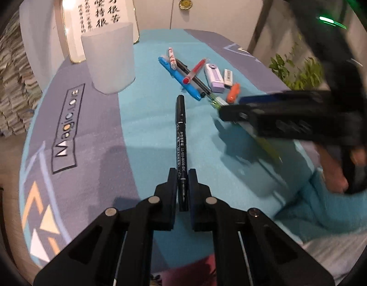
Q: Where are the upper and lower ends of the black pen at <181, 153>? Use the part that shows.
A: <180, 94> and <183, 211>
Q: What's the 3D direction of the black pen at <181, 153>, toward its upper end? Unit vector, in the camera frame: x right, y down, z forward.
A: [-0.03, -0.85, 0.52]
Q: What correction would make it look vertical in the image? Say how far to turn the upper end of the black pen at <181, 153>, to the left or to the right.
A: Turn it 2 degrees right.
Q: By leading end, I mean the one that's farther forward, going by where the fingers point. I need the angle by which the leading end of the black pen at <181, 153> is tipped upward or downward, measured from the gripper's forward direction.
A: 41 degrees up.
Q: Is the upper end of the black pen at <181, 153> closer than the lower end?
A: No.
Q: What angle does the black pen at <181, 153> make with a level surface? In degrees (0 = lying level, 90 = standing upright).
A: 0 degrees.
